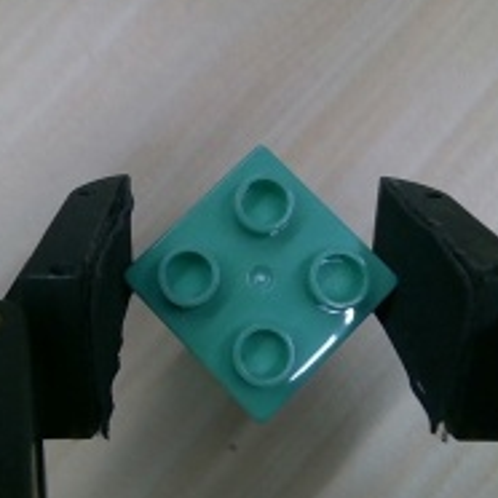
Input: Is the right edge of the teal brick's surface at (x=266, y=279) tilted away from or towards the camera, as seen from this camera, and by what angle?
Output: away by 3°
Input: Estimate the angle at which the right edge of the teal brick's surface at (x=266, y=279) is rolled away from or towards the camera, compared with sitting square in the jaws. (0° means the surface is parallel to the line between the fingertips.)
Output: towards by 3°
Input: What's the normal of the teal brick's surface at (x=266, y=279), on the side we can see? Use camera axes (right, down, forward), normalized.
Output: [0.03, -0.13, -0.99]
